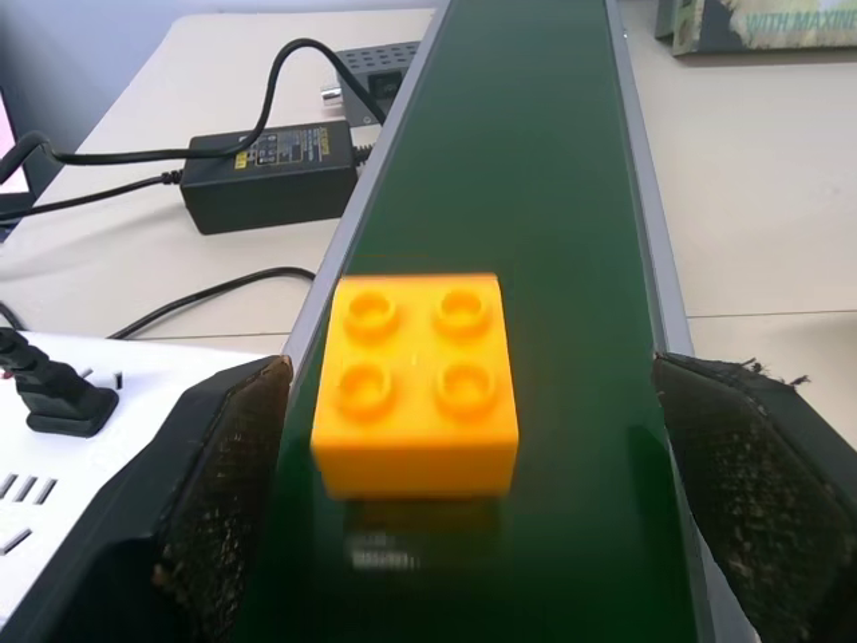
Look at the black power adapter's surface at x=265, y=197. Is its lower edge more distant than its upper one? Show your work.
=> Normal (right, down, forward): x=0.15, y=0.69, z=-0.71
Result: yes
